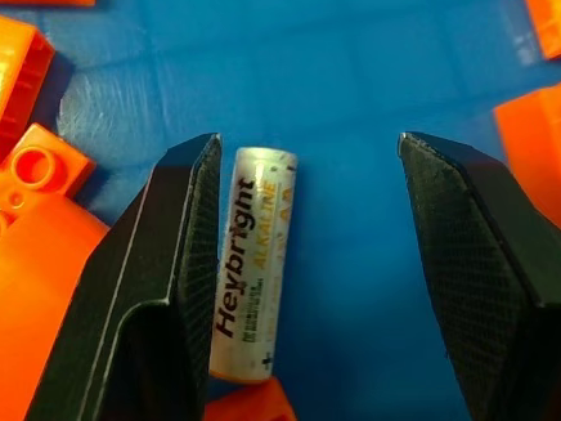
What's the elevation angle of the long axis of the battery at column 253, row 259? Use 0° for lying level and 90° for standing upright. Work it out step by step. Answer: Ends: lower column 236, row 382; upper column 268, row 148
Axis, upper to lower (right, down, forward): (-0.13, 0.99, -0.03)
Up: (0.19, -0.05, -0.98)
Result: 2 degrees.
